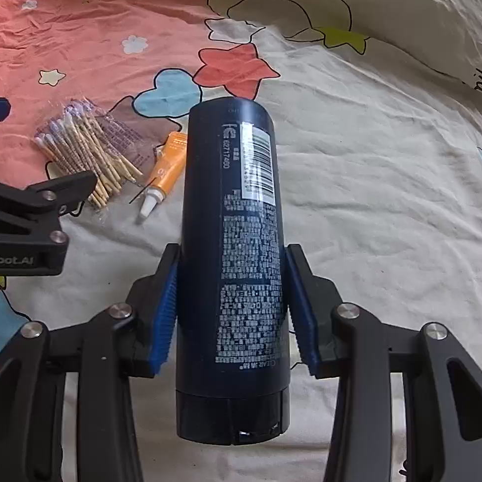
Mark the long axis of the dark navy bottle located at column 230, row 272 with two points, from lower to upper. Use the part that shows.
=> column 228, row 444 and column 232, row 97
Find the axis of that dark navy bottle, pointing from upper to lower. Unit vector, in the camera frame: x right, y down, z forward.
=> (0.00, 0.96, -0.28)
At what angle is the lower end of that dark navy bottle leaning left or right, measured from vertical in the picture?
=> left by 1°
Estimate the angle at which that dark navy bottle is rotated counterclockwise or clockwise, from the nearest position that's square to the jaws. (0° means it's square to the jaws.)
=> clockwise by 1°
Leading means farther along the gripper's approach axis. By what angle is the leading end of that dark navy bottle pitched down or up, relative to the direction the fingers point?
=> up by 47°
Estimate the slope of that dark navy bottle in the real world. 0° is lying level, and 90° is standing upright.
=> 4°
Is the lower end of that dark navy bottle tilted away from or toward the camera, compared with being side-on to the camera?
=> toward
